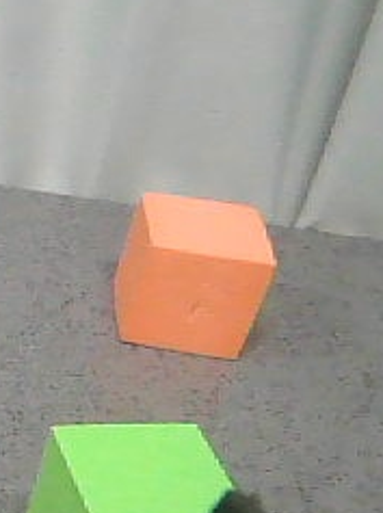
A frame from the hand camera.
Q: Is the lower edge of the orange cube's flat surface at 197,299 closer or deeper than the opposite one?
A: Deeper
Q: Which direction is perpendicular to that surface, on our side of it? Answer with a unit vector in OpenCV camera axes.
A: [0.08, 0.52, -0.85]
